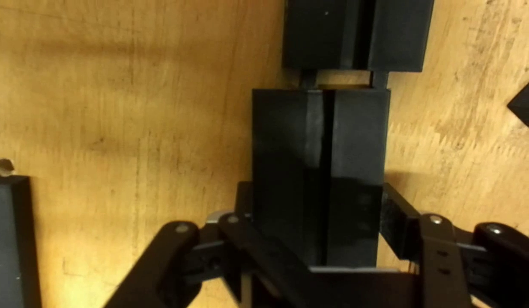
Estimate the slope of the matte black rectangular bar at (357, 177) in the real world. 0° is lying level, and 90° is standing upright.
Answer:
3°
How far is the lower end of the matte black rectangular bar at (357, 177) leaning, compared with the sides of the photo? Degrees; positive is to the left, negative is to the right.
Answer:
3
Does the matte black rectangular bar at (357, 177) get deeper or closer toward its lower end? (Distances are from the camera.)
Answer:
deeper
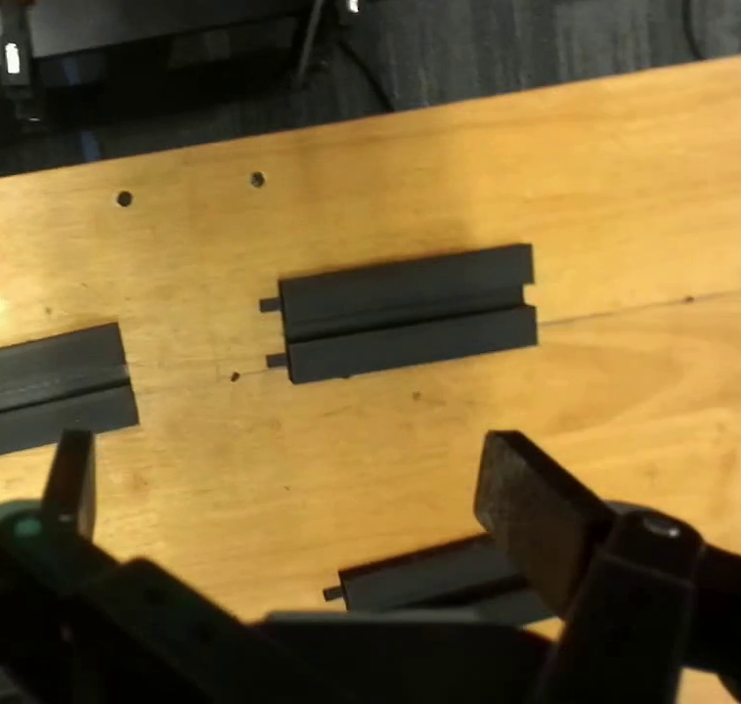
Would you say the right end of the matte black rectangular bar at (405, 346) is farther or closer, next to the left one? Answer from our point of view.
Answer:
farther
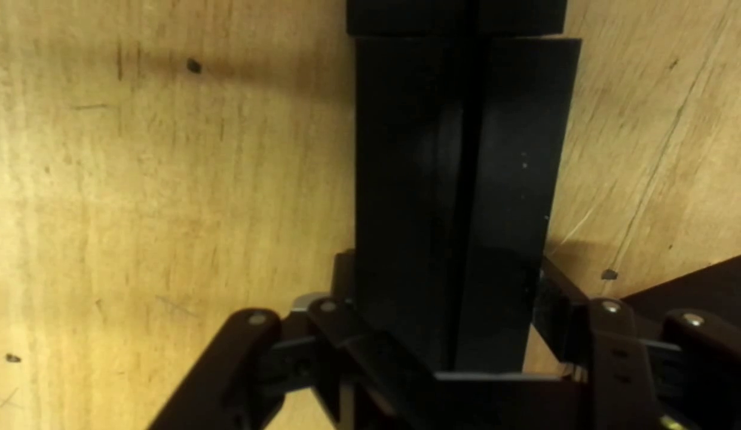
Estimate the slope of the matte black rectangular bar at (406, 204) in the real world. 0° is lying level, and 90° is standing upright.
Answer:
1°
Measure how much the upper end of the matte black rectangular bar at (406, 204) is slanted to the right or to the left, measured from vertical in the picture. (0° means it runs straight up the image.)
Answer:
1° to the right
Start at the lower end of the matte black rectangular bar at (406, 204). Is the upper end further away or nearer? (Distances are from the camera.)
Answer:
nearer
